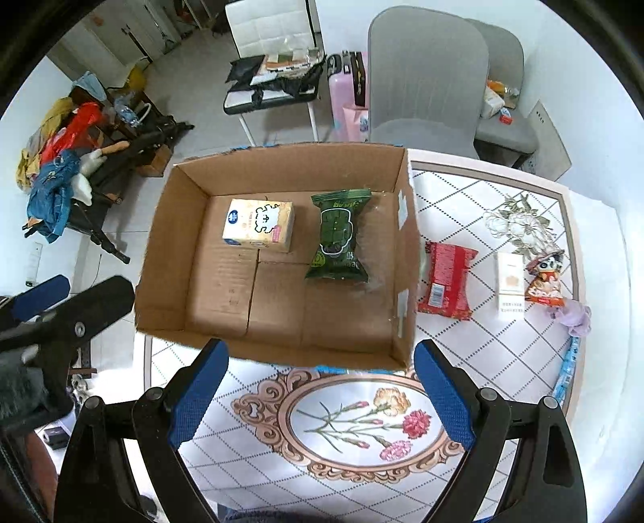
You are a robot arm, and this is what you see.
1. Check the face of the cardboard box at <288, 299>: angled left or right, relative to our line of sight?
Left.
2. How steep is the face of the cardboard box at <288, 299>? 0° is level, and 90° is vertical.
1 degree.
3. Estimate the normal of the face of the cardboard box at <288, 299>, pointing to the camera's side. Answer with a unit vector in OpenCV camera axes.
[-0.13, -0.26, -0.96]
